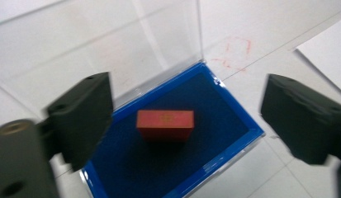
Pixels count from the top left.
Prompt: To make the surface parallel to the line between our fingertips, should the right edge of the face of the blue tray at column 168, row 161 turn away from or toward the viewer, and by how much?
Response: Turn it toward the viewer by 1°

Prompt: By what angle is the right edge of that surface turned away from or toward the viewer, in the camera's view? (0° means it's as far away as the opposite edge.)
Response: Toward the viewer by 1°

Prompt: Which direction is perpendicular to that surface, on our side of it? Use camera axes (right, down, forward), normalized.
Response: x=0.00, y=-0.41, z=-0.91

